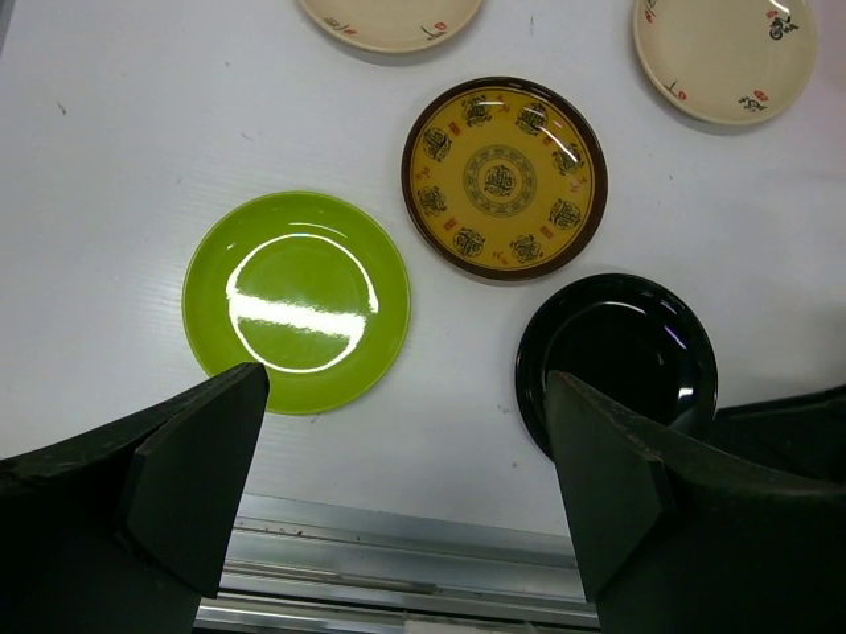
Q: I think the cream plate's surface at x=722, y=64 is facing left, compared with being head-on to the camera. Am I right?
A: No
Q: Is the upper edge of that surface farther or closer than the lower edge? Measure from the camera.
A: Farther
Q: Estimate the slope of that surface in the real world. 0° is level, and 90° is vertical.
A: 1°
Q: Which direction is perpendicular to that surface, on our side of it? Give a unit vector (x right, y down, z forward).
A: x=0.10, y=-0.11, z=-0.99
